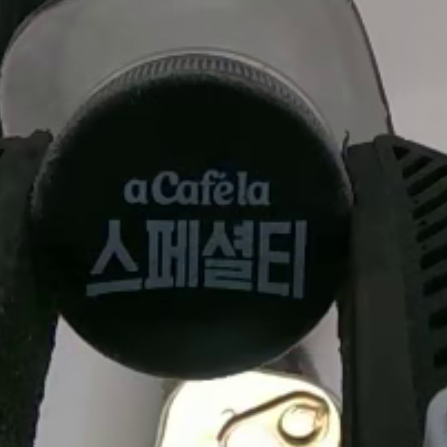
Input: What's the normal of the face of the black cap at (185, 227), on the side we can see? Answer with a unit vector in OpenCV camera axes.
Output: (-0.05, 0.25, -0.97)
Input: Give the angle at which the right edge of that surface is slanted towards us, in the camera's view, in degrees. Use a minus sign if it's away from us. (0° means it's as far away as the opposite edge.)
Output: 5
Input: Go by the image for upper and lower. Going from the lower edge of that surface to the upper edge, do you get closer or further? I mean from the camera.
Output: Closer.
